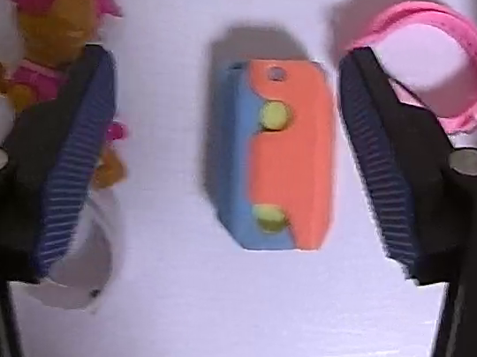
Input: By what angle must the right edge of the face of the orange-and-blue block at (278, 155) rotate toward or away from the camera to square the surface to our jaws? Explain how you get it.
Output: Normal (right, down, forward): [0.00, 0.14, -0.99]
Line between the fingertips: [1.00, -0.01, 0.03]
Result: Turn it away from the camera by 2°.
